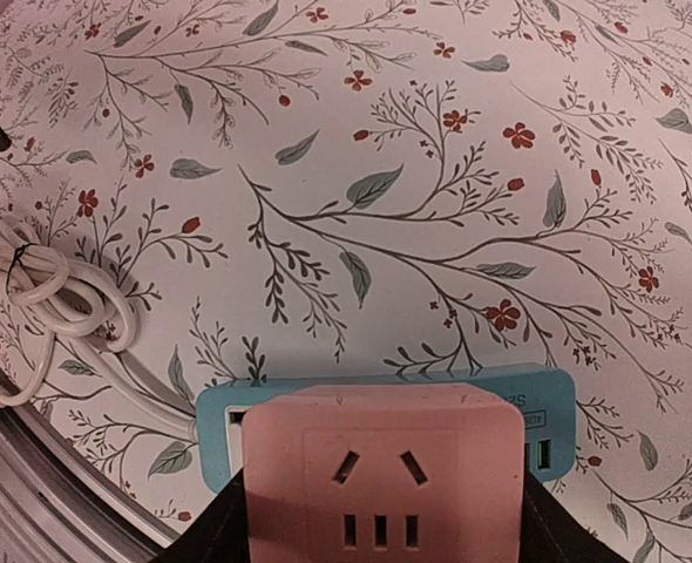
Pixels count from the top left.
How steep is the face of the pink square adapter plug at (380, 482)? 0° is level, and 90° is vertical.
5°

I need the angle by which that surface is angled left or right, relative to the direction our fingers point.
5° left

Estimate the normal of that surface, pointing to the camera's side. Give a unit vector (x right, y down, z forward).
x=-0.16, y=-0.20, z=-0.97

